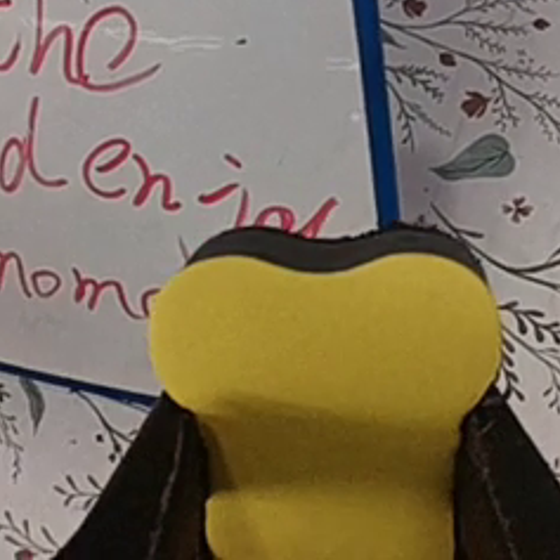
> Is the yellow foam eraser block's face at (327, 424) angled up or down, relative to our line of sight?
Down
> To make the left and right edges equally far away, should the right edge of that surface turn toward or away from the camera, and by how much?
Turn it 3 degrees away from the camera
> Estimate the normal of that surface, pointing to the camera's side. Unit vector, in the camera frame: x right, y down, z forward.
[-0.09, 0.41, -0.91]
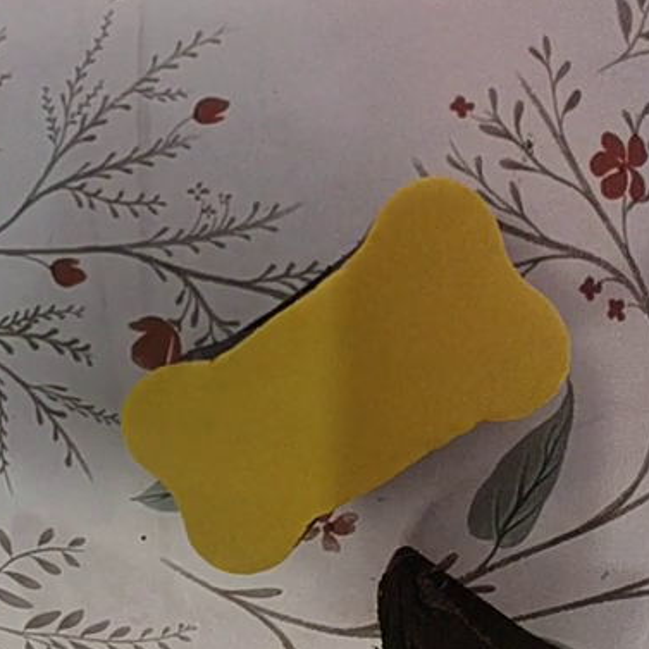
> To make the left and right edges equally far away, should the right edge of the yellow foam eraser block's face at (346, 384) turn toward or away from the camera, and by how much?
Turn it 3 degrees away from the camera
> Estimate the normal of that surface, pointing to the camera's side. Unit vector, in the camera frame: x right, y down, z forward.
[-0.09, 0.06, -0.99]
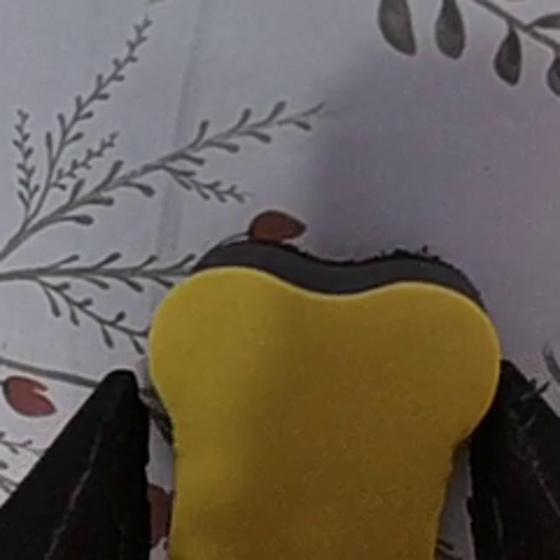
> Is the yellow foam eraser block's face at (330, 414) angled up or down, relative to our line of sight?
Down
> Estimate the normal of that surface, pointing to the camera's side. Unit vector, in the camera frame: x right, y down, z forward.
[-0.06, 0.29, -0.96]
